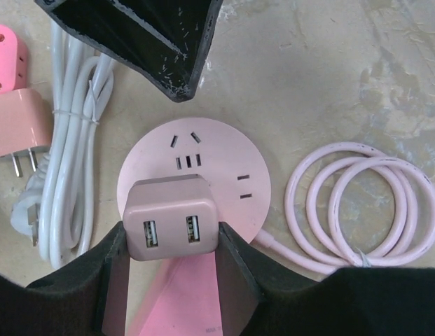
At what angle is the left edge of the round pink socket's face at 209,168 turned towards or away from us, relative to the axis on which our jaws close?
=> 2 degrees towards us
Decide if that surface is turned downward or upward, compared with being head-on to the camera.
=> Downward
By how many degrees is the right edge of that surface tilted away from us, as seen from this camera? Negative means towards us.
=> 8
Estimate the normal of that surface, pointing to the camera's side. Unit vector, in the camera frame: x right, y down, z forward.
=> (0.16, 0.16, -0.98)
